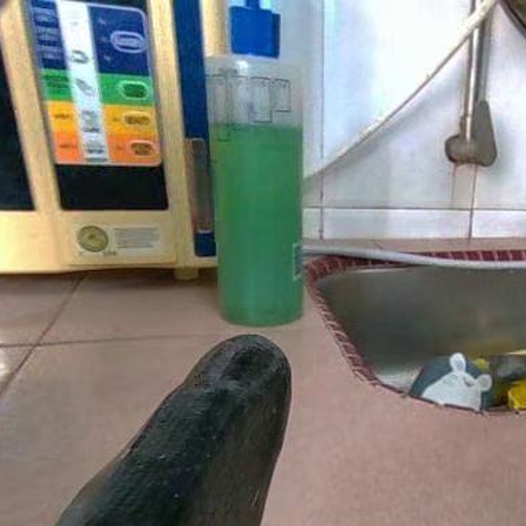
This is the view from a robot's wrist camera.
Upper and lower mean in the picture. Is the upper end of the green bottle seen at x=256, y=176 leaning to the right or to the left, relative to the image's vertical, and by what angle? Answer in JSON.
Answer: {"direction": "left", "degrees": 2}
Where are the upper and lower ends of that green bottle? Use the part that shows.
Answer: x=249, y=7 and x=262, y=325
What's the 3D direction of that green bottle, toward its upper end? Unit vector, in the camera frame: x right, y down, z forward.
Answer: x=-0.02, y=-0.97, z=-0.24
